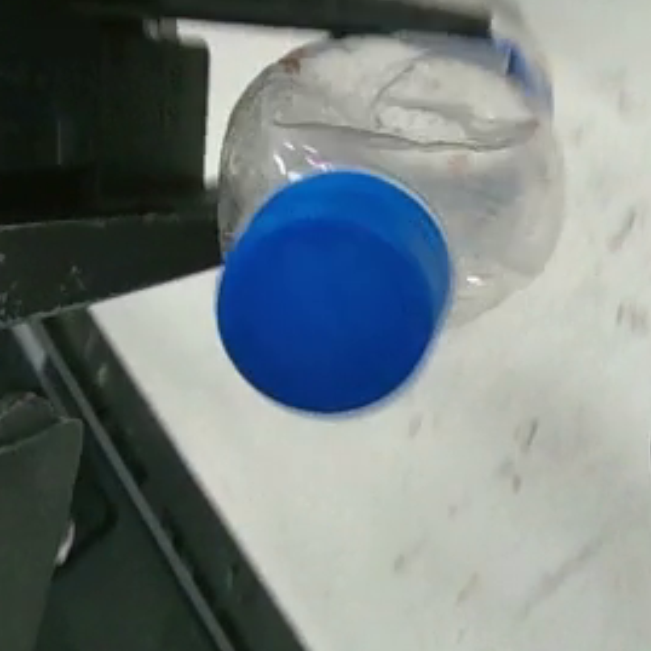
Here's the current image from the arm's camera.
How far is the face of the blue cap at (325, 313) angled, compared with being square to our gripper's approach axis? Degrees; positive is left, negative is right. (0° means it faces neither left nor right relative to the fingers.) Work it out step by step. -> Normal (right, down, forward): [-0.22, 0.21, -0.95]
Fingers: [0.03, -0.79, 0.62]
Result: 13
